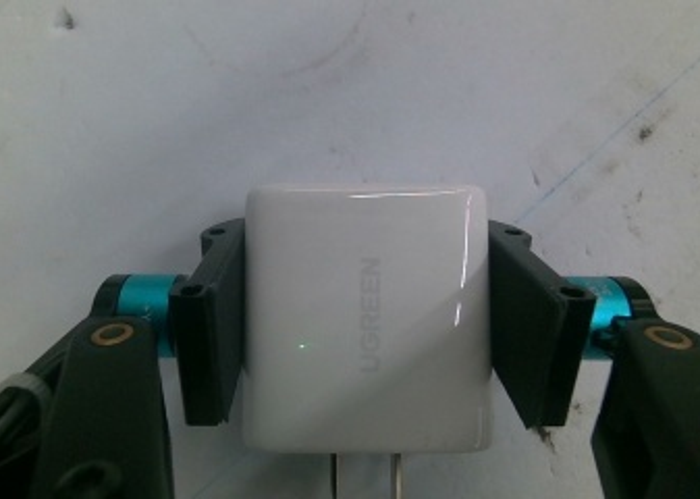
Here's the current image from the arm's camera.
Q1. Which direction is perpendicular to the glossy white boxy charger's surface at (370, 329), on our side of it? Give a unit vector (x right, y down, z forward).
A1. x=0.03, y=-0.07, z=-1.00

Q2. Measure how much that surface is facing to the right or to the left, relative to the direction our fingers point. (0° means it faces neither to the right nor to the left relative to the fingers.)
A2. Left by 2°.

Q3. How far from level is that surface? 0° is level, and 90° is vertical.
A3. 2°.

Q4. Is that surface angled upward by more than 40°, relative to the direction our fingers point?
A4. No.

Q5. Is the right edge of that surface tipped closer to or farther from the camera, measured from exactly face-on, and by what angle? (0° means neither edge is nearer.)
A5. Farther by 4°.

